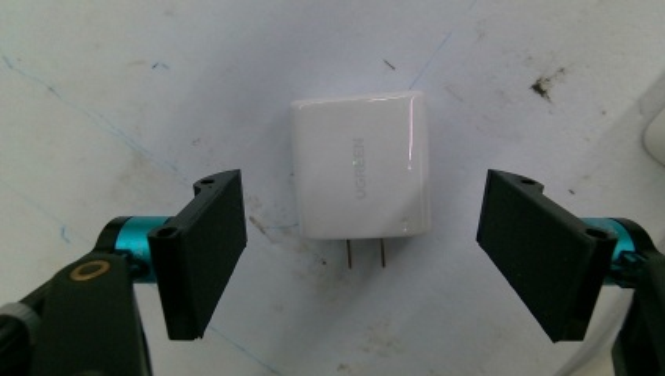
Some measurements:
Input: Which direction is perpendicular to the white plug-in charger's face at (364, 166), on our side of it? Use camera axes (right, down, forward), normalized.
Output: [-0.11, 0.17, -0.98]
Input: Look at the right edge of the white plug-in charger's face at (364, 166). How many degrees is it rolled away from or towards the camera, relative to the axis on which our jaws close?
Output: towards the camera by 6°
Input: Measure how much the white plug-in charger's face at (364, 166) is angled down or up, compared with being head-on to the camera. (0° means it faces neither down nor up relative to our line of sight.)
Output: down by 6°
